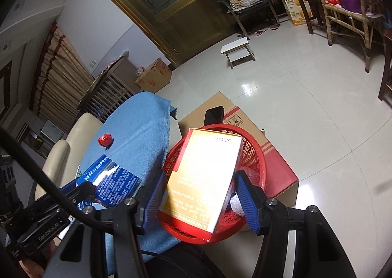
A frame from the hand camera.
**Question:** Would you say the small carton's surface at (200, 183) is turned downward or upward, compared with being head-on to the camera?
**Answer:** up

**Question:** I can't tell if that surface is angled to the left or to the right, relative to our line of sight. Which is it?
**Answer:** left

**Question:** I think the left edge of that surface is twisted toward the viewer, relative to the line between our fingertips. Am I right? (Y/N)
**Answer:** N

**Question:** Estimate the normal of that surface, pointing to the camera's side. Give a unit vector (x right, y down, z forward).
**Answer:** (-0.28, -0.42, -0.86)

